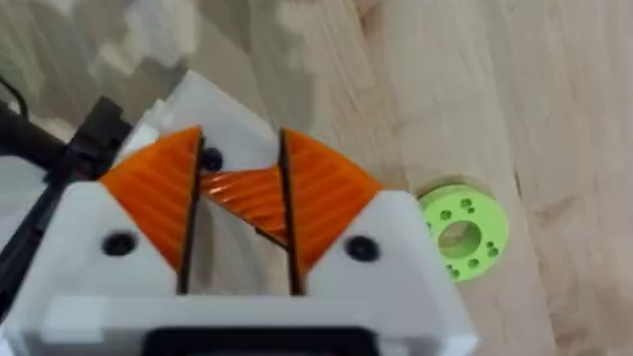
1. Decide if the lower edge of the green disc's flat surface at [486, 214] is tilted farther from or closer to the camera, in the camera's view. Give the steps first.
Normal (right, down, forward): x=0.23, y=0.39, z=-0.89
Result: Farther
